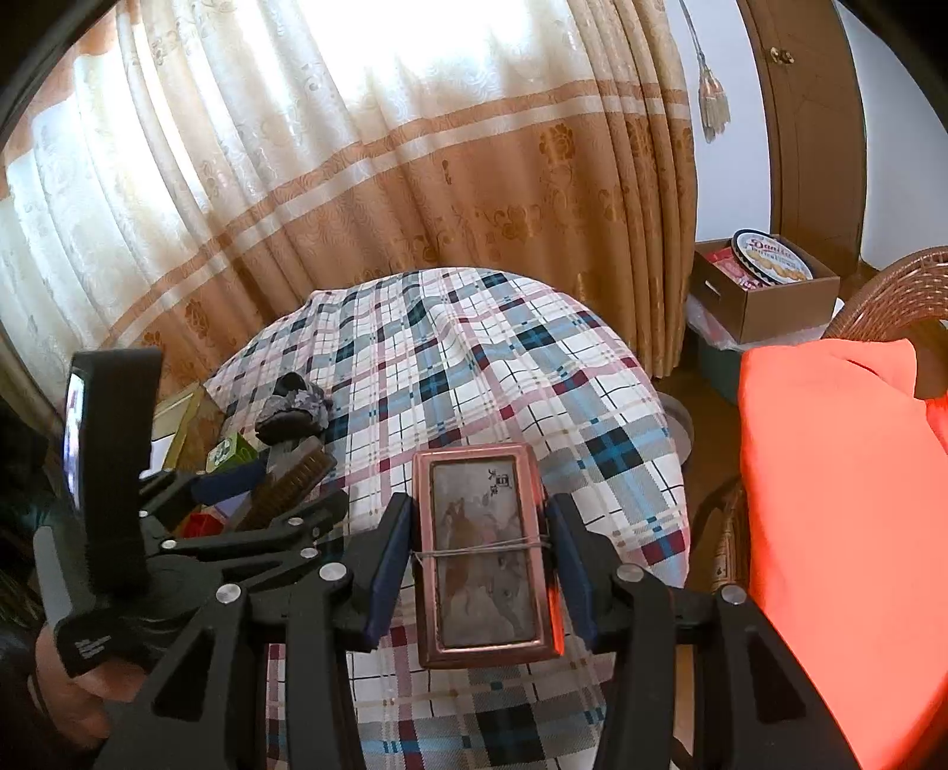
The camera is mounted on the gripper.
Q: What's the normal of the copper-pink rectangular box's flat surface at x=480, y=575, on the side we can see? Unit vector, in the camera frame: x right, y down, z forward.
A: (-0.06, -0.58, -0.81)
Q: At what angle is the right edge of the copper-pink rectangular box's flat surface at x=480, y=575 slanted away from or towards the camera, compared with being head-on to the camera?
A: 2 degrees towards
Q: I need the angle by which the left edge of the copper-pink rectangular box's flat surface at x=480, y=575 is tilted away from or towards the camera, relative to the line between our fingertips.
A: 3 degrees away
